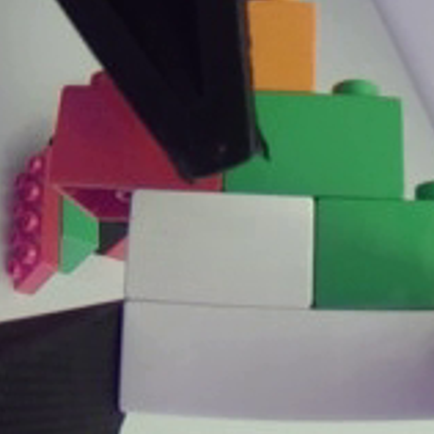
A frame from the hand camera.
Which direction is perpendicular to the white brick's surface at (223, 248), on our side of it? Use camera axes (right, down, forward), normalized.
[-0.14, -0.18, -0.97]

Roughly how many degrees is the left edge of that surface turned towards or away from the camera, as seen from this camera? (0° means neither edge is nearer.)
away by 8°

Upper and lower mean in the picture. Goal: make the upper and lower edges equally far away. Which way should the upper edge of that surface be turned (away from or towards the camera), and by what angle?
turn it towards the camera by 8°

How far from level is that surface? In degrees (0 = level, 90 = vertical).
53°

